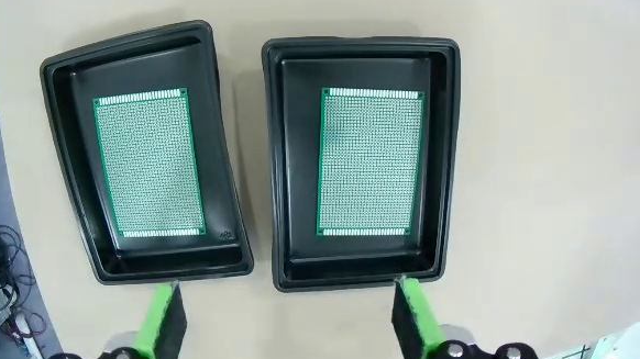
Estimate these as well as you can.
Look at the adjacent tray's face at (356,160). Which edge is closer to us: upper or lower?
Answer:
the upper edge
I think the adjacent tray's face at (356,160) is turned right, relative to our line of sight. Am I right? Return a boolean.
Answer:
true
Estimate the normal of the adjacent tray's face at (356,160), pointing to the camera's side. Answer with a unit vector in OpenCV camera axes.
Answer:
x=0.09, y=0.30, z=-0.95
